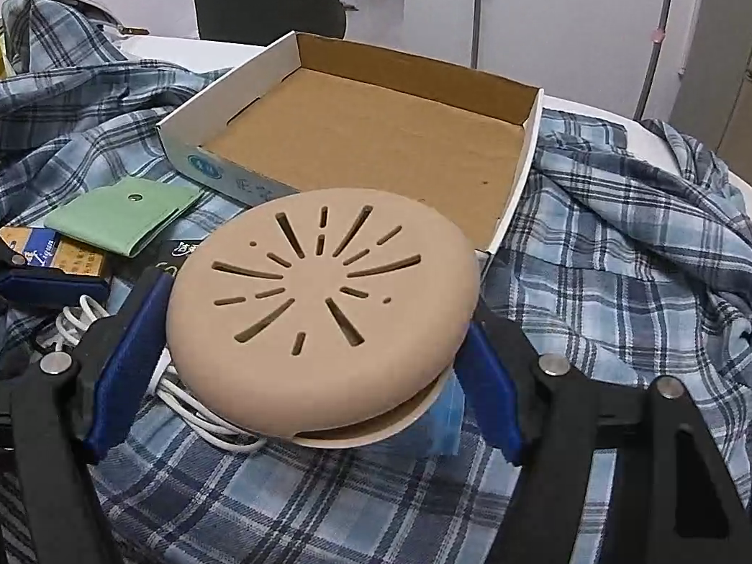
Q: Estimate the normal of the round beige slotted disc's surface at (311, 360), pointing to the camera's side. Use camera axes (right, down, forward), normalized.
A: [-0.11, -0.69, -0.71]
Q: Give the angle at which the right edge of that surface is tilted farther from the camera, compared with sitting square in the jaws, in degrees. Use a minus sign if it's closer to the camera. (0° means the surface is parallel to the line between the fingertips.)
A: -13
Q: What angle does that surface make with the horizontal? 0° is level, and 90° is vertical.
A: 12 deg
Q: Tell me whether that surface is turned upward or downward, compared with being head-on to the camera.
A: Upward
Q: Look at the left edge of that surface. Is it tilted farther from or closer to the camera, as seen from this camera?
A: Farther from the camera
